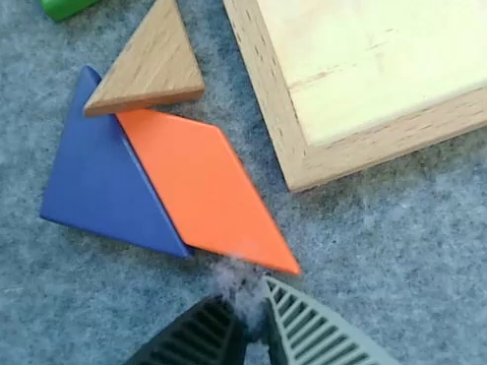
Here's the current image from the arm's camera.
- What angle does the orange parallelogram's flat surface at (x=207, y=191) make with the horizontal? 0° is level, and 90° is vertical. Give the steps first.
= Normal (right, down, forward): [-0.17, -0.14, -0.98]
Up: [-0.19, -0.12, -0.97]
Result: 1°
